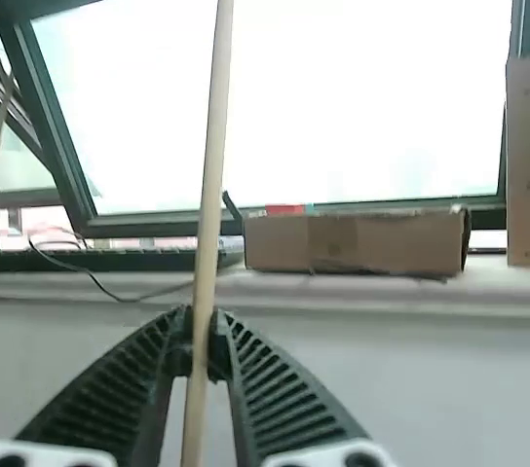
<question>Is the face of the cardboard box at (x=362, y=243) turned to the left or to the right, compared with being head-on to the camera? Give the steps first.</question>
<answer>Normal (right, down, forward): [-0.35, 0.17, -0.92]
Result: left</answer>
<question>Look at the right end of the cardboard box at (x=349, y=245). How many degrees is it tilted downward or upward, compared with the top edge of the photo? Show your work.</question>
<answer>Ends: right (x=470, y=246); left (x=243, y=243)
Result: down by 1°</answer>
